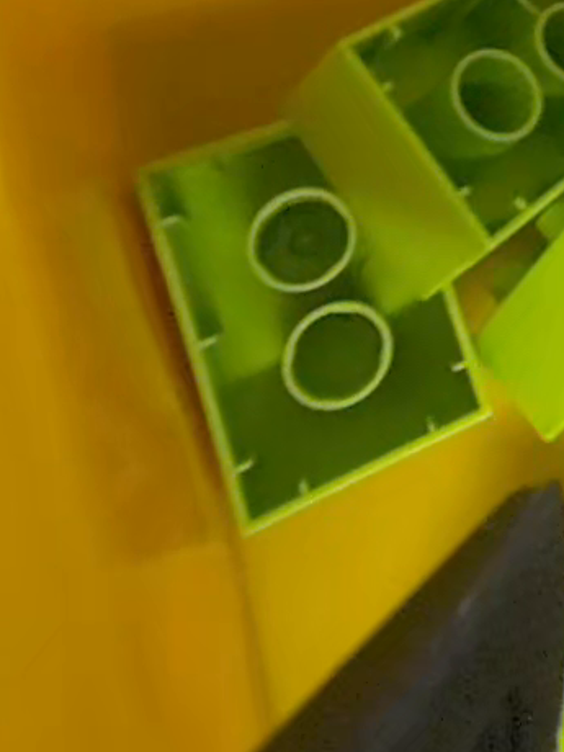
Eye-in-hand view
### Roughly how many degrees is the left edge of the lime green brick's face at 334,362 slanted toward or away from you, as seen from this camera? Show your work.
Normal (right, down, forward): (-0.06, 0.06, -1.00)
Result: away by 1°

